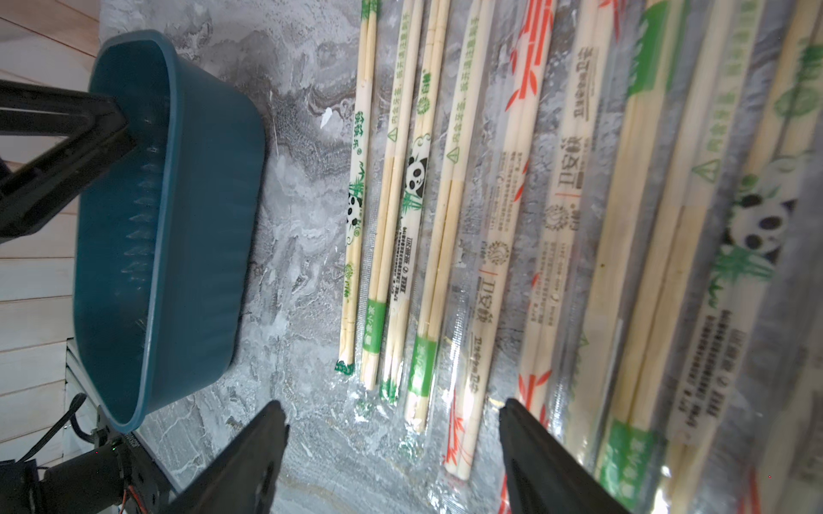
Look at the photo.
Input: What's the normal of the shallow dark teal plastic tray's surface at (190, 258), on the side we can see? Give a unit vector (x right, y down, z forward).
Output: x=0.93, y=0.25, z=-0.28
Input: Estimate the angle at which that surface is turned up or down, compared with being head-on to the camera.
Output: 18 degrees down
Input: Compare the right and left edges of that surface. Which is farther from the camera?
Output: the right edge
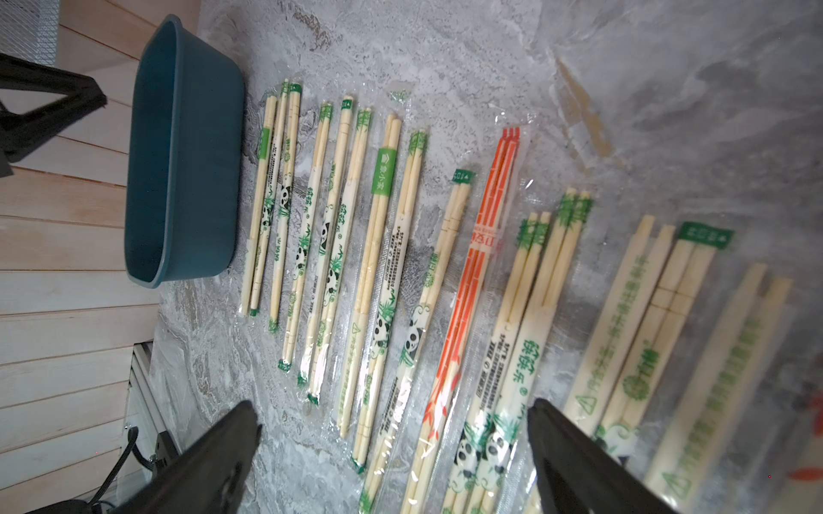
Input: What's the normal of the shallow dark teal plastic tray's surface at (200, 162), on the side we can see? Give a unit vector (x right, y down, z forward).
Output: x=0.93, y=0.11, z=-0.35
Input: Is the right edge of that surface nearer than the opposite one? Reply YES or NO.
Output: NO
